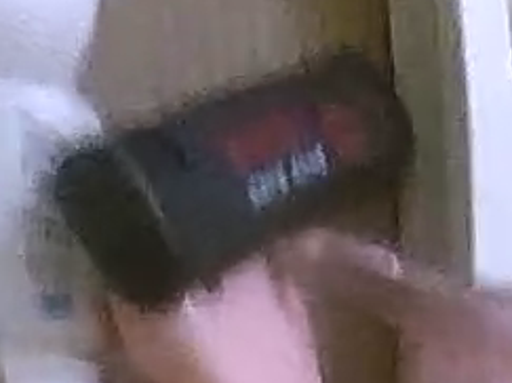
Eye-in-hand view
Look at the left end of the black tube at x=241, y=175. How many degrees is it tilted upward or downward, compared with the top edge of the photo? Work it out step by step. Ends: left x=79, y=257; right x=404, y=98
Result: Down by 26°.
